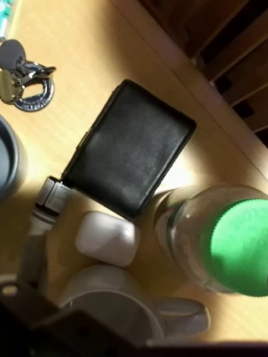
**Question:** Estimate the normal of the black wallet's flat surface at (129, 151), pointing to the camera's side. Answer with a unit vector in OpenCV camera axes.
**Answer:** [0.03, -0.01, -1.00]

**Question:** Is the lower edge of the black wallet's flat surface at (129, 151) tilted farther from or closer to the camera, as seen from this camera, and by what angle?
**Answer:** Closer by 4°

